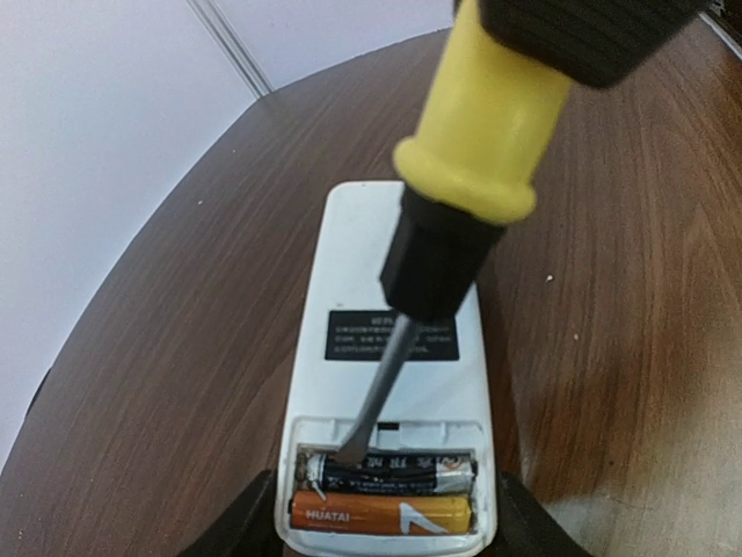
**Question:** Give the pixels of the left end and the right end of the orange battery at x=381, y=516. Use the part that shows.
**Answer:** x=291, y=509 and x=471, y=515

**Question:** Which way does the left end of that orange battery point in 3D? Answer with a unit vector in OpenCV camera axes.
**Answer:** (-1.00, -0.04, 0.04)

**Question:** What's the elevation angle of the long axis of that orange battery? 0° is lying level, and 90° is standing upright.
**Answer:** 27°

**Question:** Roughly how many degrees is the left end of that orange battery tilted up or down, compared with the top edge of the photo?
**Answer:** up by 2°

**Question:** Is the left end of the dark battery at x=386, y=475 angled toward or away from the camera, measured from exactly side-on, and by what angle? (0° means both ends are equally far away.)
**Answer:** away by 1°

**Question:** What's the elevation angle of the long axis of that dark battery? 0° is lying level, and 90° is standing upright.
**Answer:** 24°

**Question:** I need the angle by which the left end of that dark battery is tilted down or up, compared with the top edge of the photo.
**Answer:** down by 1°

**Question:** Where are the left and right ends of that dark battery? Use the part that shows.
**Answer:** x=296, y=474 and x=475, y=471

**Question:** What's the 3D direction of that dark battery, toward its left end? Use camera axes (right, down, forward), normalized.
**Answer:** (-1.00, 0.02, 0.05)

